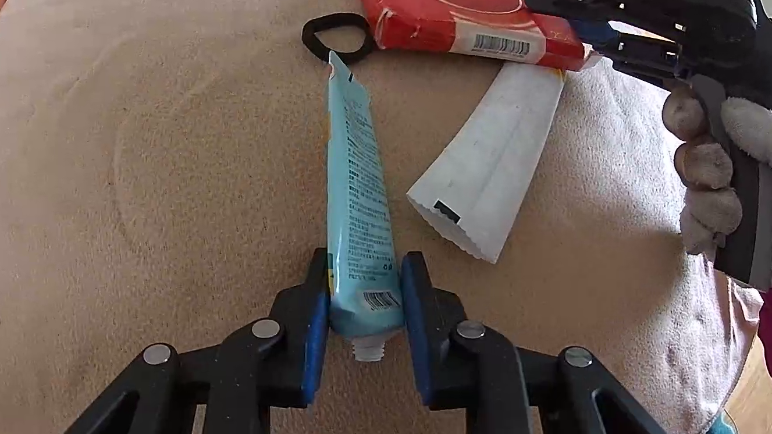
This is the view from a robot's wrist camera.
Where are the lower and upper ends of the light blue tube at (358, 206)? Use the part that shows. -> (367, 361) and (350, 50)
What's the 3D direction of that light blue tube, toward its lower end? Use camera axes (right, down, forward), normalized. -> x=0.09, y=0.88, z=-0.47
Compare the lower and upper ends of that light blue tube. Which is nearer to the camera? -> The lower end.
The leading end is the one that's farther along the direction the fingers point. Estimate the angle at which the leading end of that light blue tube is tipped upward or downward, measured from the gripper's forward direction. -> 39° upward.
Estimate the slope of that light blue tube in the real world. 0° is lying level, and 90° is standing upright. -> 8°.
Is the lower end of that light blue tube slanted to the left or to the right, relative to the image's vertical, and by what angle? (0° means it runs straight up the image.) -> 3° to the right.
